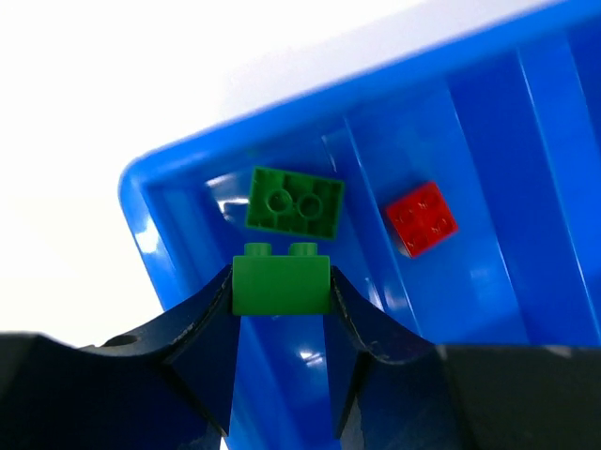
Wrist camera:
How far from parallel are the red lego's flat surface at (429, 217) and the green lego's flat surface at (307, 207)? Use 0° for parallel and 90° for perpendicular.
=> 9°
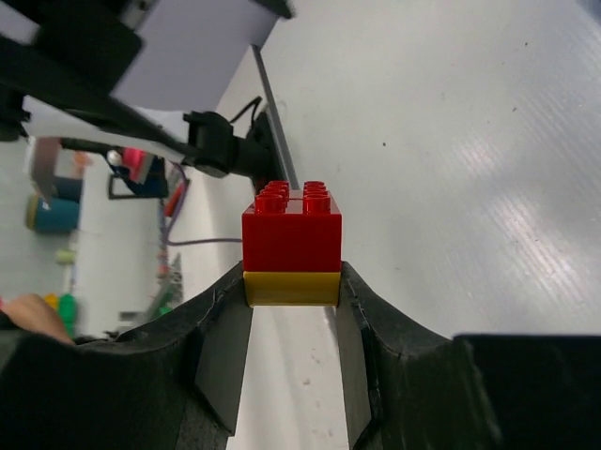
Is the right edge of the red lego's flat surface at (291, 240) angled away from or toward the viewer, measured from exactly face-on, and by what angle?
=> 2° toward
